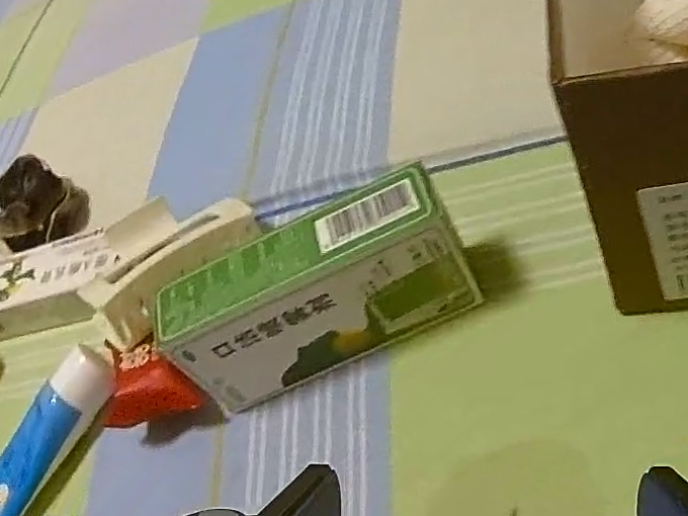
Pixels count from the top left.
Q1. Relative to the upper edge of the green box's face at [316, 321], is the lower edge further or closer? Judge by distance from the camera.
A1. further

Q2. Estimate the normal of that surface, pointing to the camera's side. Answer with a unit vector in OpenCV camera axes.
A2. [0.19, 0.70, -0.69]

